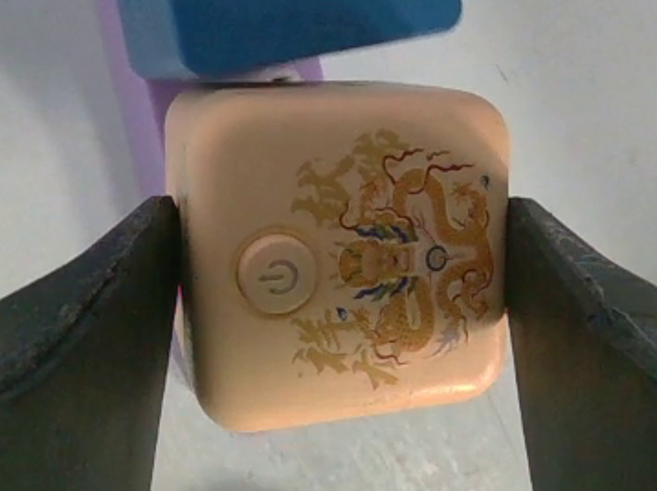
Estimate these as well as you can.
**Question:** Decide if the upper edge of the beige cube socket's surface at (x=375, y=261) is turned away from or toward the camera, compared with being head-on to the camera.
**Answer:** Toward.

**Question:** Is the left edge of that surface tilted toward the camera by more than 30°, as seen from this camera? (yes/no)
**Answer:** No.

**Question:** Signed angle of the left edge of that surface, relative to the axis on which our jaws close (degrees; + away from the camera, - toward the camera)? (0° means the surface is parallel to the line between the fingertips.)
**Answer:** -15

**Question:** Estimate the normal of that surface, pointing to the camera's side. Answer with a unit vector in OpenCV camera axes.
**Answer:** (0.22, 0.19, -0.96)

